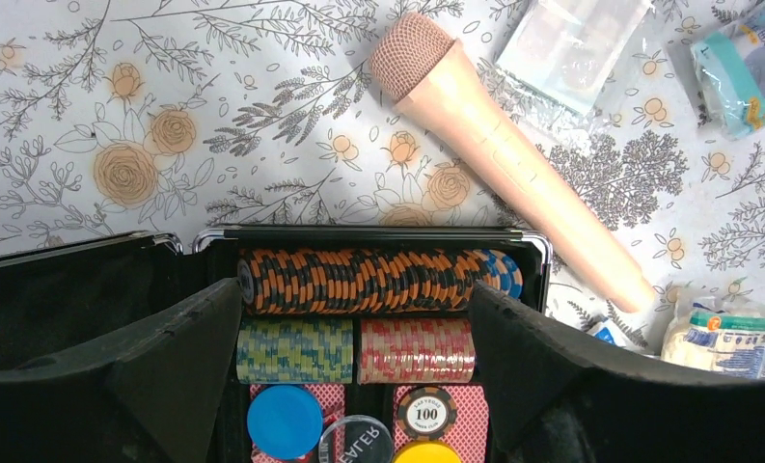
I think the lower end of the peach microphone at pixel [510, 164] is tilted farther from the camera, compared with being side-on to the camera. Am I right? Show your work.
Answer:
Ends: lower [645, 310]; upper [386, 33]
Axis, upper to lower (right, down, forward): (0.72, 0.63, 0.30)
Result: Yes
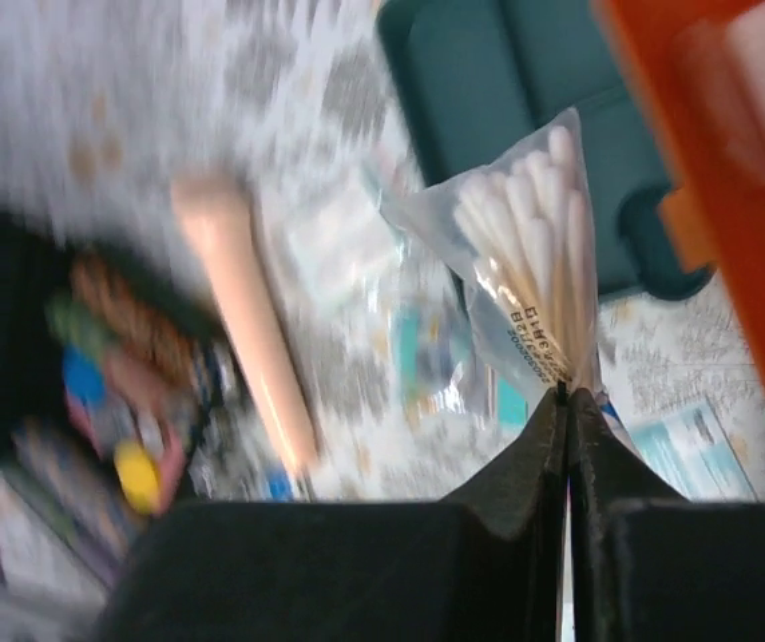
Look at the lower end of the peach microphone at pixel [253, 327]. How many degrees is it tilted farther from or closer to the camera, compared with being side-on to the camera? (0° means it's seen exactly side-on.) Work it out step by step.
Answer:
Ends: lower [301, 471]; upper [202, 173]
Axis, upper to lower (right, down, forward): (0.28, 0.96, 0.04)
Result: 0 degrees
